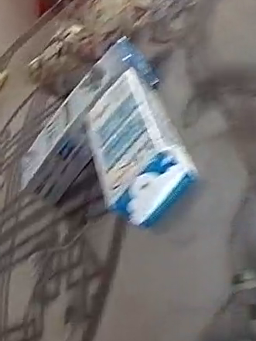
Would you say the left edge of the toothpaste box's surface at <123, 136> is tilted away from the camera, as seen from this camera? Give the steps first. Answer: Normal (right, down, forward): (-0.71, -0.45, -0.53)
Result: Yes
